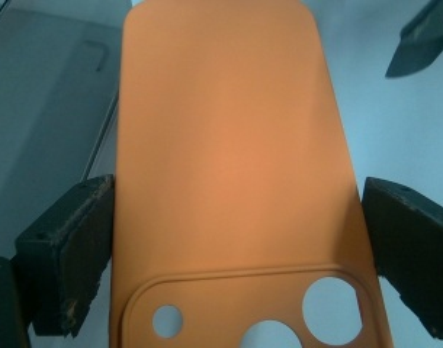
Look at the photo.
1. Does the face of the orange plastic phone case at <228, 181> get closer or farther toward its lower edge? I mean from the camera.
closer
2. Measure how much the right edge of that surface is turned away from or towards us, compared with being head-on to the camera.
5° away from us
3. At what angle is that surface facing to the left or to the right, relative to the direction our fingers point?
2° to the right
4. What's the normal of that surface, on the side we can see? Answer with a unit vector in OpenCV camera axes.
(0.06, -0.36, -0.93)
